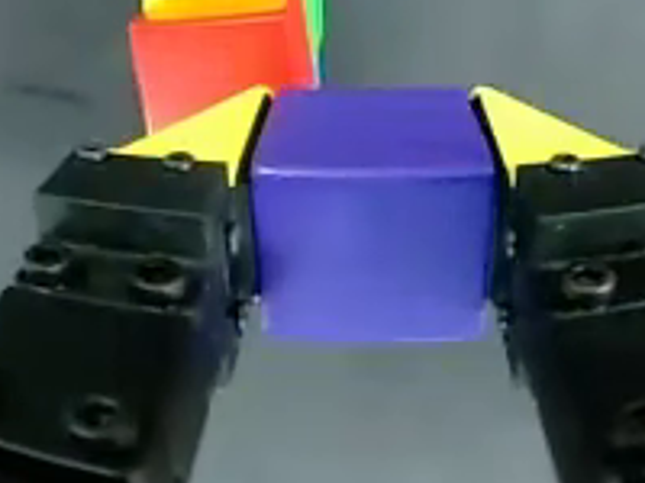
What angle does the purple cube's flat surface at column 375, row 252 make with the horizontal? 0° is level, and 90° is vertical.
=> 2°
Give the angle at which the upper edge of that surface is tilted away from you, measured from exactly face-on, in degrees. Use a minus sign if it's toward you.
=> -35
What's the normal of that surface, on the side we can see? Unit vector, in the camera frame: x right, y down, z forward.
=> x=-0.07, y=0.56, z=-0.83
